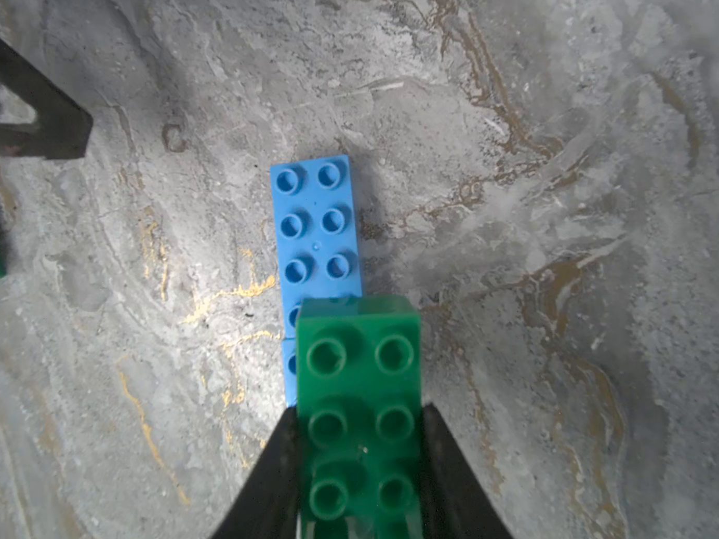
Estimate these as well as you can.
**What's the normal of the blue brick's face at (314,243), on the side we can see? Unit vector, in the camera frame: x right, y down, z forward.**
(-0.03, 0.03, -1.00)

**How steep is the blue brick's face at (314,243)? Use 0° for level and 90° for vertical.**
4 deg

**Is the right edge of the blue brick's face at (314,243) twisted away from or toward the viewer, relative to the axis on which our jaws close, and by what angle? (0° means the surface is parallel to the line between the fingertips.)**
0 deg

